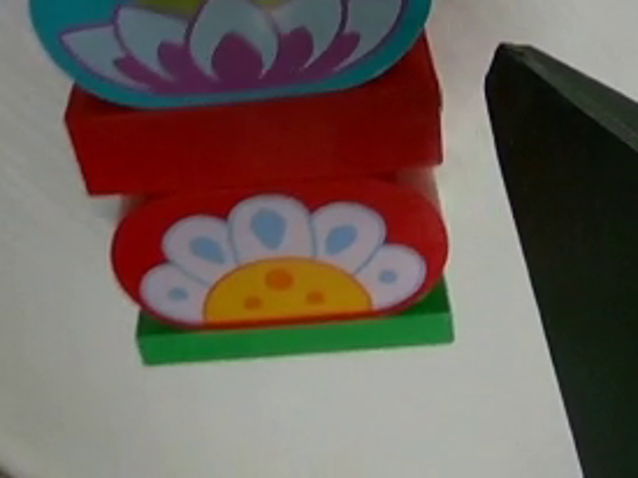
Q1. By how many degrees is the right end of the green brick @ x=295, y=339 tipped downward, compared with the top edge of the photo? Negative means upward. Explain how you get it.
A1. Ends: right x=453, y=328; left x=138, y=350
Result: -4

